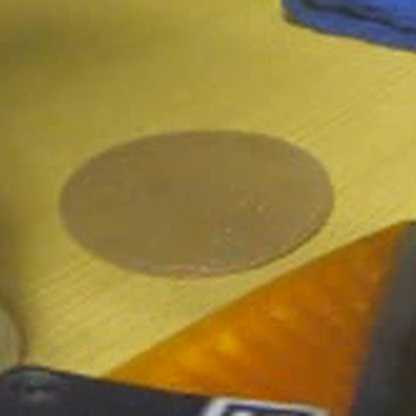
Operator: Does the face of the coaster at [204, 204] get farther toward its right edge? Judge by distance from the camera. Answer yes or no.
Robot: No
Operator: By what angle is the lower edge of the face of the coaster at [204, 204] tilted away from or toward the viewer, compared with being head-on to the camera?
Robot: 50° toward
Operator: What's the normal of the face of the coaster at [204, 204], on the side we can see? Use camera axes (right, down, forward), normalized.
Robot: [-0.20, -0.75, -0.63]
